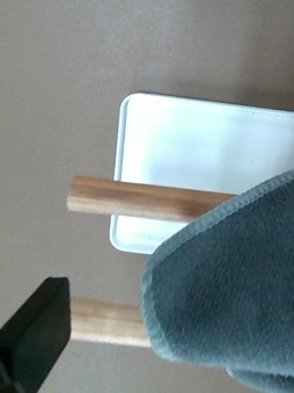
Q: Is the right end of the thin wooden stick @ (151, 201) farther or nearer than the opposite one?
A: Nearer.
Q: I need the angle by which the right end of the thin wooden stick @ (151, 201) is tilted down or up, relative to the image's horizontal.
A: Down by 5 degrees.
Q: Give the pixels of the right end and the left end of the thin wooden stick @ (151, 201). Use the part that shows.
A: (231, 208) and (68, 194)
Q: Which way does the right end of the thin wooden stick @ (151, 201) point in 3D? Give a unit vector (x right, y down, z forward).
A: x=0.98, y=0.10, z=-0.16
